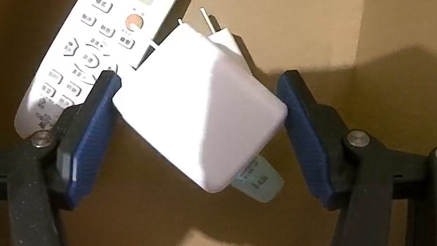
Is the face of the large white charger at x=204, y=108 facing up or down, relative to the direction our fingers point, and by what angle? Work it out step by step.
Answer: Normal (right, down, forward): x=0.02, y=0.10, z=-0.99
Fingers: x=-0.05, y=-0.62, z=0.78
Result: Up by 32°.
